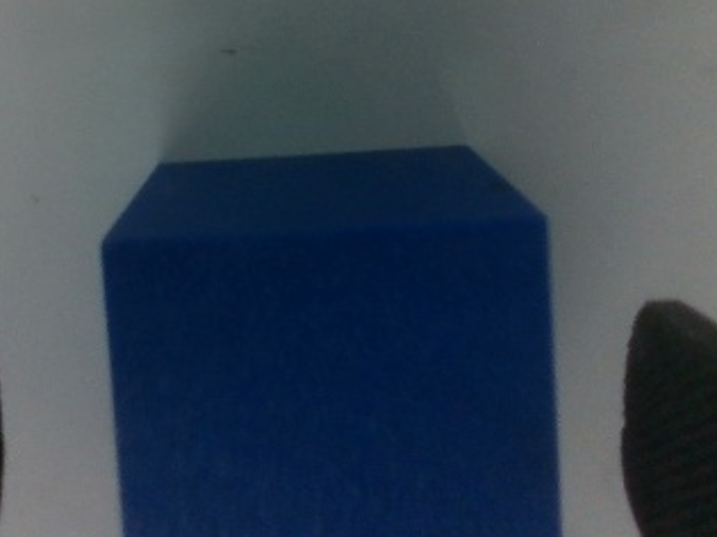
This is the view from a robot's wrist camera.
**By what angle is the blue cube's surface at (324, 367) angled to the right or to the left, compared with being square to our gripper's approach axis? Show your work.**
Normal (right, down, forward): [0.03, 0.26, -0.97]
Fingers: [-0.07, -0.48, 0.87]
Result: Left by 2°.

